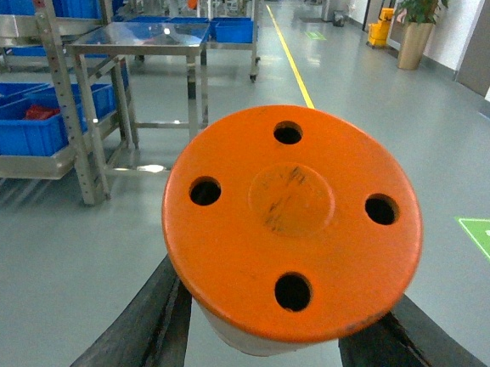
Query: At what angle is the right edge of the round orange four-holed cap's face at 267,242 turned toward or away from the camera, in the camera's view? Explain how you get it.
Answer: Normal (right, down, forward): (0.02, -0.07, -1.00)
Result: away from the camera by 5°
